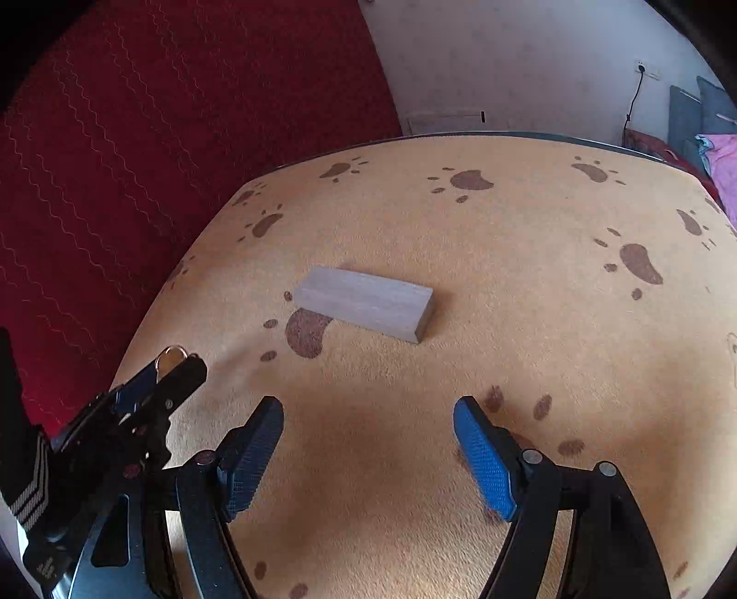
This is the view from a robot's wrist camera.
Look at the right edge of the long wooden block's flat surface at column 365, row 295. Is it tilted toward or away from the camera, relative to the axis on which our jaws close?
toward
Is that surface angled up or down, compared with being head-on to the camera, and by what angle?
39 degrees up
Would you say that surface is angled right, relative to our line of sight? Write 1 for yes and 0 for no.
0
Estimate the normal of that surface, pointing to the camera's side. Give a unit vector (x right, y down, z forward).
[-0.31, -0.59, -0.75]
